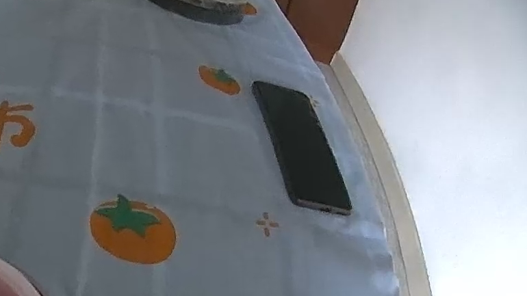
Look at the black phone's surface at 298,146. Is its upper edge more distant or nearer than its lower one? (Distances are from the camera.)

More distant.

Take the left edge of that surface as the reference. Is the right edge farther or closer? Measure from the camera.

Farther.

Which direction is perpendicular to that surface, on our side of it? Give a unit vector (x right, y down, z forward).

x=0.39, y=-0.69, z=-0.61

